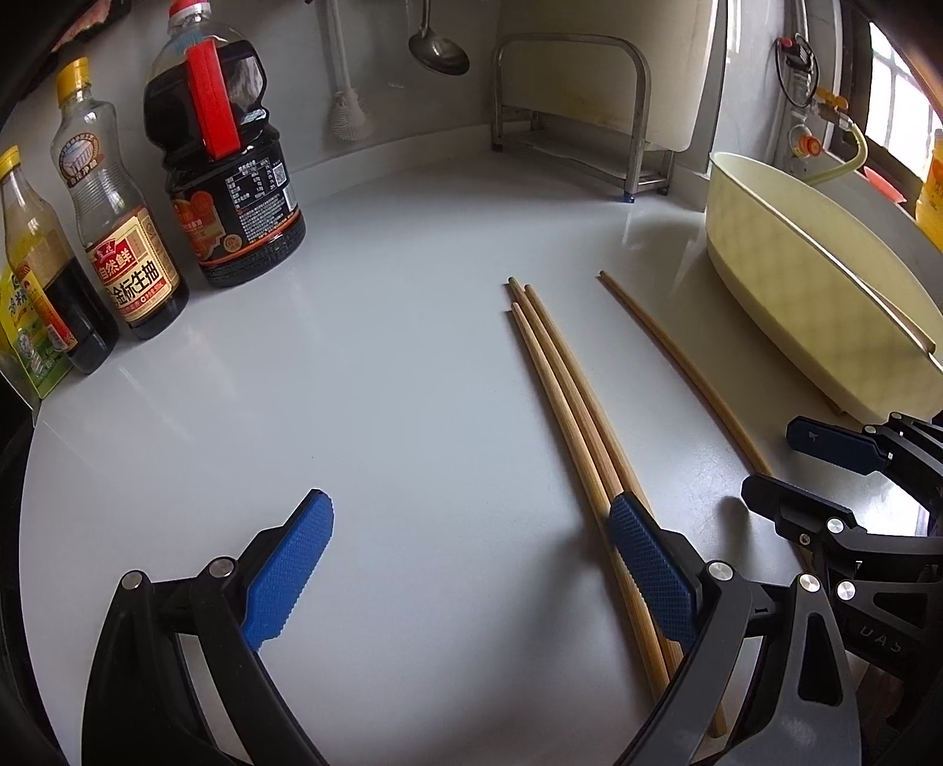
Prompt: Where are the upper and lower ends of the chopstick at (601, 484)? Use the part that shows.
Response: (517, 274) and (658, 697)

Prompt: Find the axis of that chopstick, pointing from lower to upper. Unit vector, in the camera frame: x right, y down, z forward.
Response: x=-0.16, y=-0.77, z=0.62

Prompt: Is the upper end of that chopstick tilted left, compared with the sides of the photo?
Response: Yes.

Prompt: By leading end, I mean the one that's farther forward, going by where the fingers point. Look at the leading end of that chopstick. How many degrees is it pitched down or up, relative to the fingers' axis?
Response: 37 degrees up.

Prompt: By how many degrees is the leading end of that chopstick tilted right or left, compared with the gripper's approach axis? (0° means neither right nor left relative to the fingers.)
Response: 11 degrees left.

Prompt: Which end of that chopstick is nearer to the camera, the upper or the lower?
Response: The lower end.

